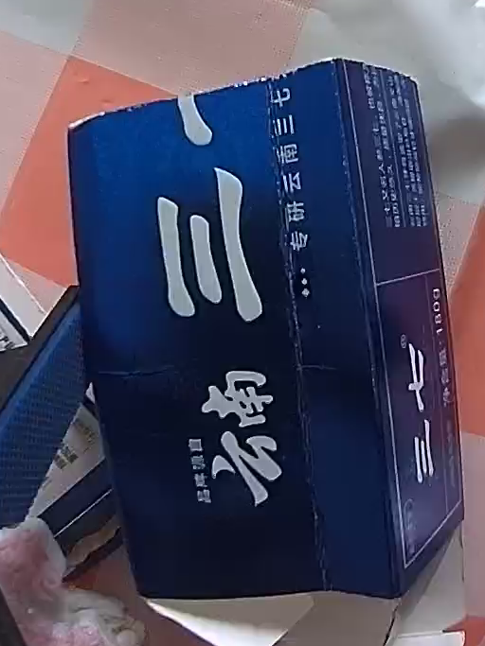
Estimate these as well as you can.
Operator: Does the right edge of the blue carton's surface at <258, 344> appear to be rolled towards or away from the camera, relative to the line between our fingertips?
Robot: towards
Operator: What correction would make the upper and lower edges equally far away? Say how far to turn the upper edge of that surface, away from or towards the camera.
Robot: turn it away from the camera by 10°
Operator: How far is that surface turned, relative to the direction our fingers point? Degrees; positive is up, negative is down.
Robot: 25
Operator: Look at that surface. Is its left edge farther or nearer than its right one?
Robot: farther
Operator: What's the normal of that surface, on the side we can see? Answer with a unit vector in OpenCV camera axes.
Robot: (-0.31, 0.13, -0.94)
